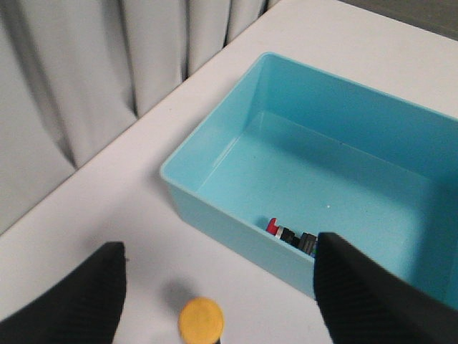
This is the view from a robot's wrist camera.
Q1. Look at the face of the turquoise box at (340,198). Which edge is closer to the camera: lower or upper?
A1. The lower edge.

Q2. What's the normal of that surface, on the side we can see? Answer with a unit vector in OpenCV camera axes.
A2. (0.00, -0.55, -0.83)

